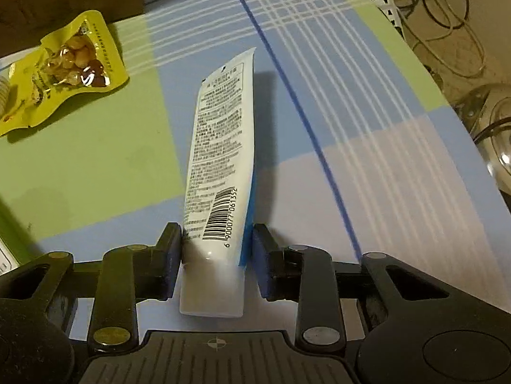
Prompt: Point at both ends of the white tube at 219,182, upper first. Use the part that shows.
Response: 225,46 and 212,317

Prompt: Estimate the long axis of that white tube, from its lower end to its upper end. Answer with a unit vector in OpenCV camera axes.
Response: (-0.01, -0.89, 0.46)

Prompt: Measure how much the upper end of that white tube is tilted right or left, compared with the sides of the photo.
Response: 3 degrees right

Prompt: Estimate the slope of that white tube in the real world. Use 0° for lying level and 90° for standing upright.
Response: 7 degrees

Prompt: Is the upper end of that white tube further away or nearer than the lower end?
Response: Further away

